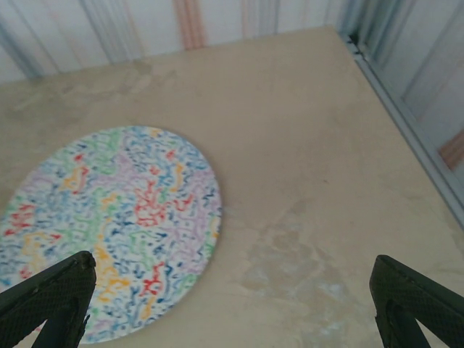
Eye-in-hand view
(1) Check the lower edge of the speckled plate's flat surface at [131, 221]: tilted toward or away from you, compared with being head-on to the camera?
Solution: toward
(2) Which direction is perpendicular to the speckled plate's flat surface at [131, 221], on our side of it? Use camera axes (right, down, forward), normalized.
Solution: x=-0.06, y=-0.51, z=-0.86
